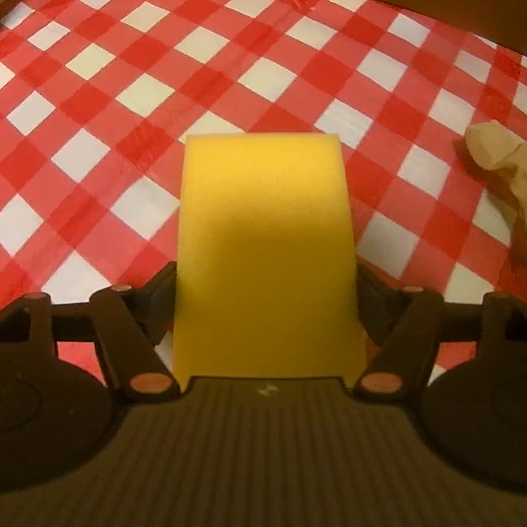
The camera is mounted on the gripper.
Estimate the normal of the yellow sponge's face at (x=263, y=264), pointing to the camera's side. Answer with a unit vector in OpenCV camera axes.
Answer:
[0.02, -0.25, -0.97]
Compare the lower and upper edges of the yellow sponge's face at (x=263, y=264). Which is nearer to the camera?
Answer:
The lower edge.
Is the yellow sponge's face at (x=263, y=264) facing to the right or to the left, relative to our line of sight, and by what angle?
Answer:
To the right by 1°.
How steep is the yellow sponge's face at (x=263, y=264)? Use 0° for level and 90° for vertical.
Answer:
2°.
